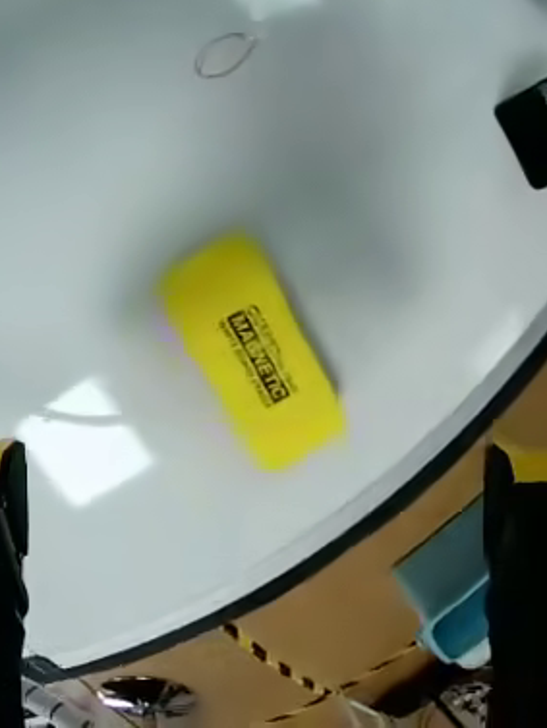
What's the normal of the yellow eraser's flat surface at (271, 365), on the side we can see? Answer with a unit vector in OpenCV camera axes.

x=0.22, y=0.14, z=-0.96

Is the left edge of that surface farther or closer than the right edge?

Closer

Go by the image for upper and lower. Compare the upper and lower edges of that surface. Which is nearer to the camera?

The upper edge

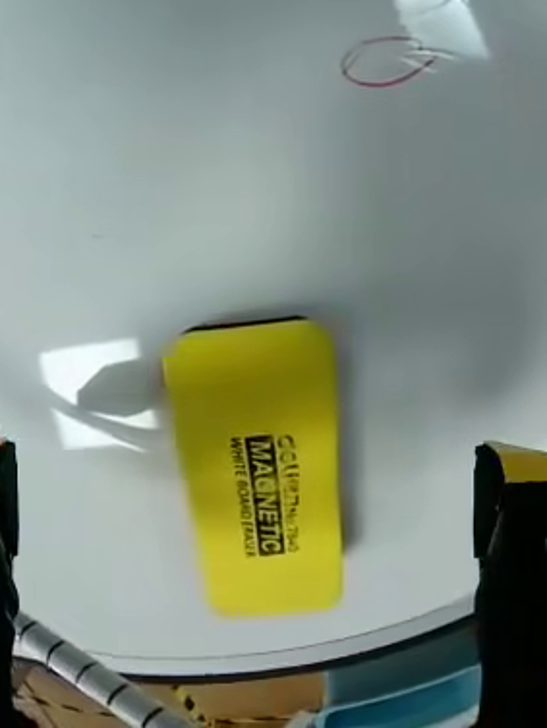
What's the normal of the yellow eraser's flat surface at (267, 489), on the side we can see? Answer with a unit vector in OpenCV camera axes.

x=0.05, y=0.16, z=-0.99

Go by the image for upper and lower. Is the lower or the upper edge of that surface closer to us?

The upper edge

